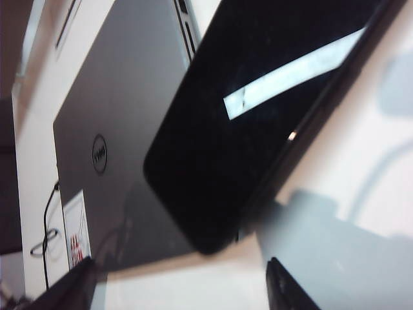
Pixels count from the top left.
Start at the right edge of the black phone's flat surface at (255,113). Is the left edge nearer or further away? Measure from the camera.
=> Further away
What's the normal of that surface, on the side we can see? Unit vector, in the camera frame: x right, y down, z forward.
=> [-0.66, -0.09, -0.75]
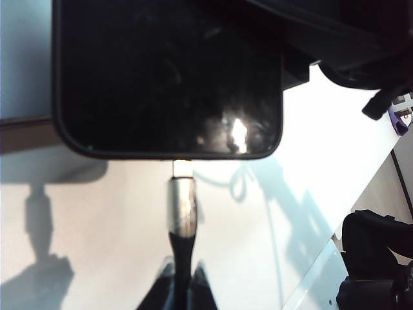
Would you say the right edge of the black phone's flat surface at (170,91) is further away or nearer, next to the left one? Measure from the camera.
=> Further away
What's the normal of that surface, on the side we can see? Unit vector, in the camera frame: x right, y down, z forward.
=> [0.43, 0.00, -0.90]
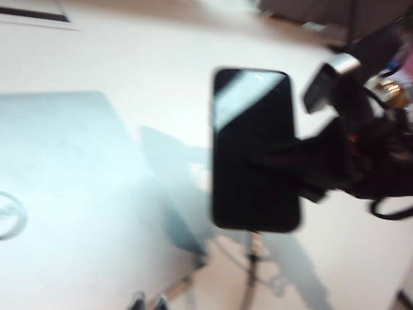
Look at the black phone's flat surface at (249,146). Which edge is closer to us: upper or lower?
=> Lower
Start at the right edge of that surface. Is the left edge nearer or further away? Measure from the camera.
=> Nearer
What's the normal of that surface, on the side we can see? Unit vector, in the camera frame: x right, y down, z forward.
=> [0.08, -0.35, -0.93]
